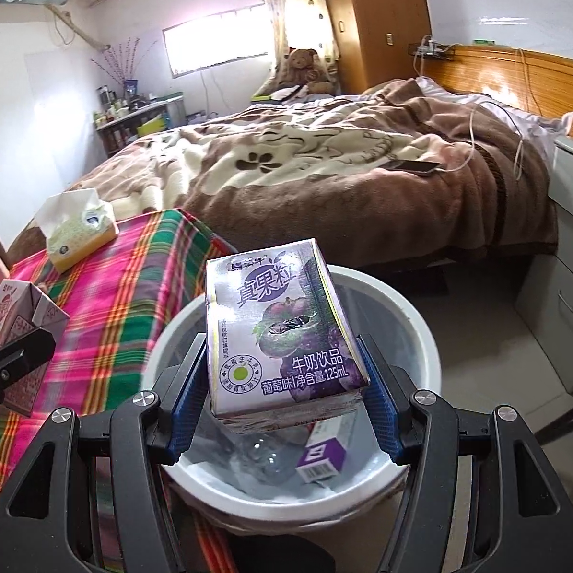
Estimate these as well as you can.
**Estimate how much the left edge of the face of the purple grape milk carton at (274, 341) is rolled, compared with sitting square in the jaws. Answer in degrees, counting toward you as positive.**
-8

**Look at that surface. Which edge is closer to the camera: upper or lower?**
lower

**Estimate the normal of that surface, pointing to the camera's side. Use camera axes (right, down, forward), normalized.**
x=-0.12, y=-0.63, z=-0.76

